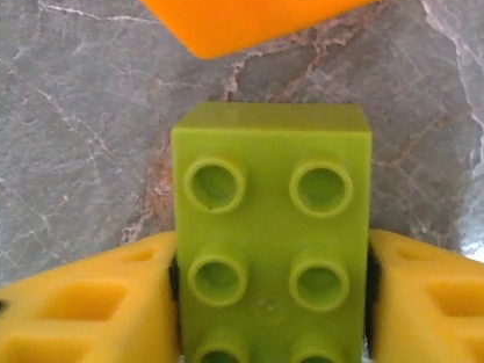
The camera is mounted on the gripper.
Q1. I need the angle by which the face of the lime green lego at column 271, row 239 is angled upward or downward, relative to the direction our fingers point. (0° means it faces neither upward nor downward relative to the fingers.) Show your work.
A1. Normal (right, down, forward): x=-0.13, y=0.38, z=-0.92
Fingers: x=0.06, y=-0.62, z=0.78
Result: 16 degrees upward

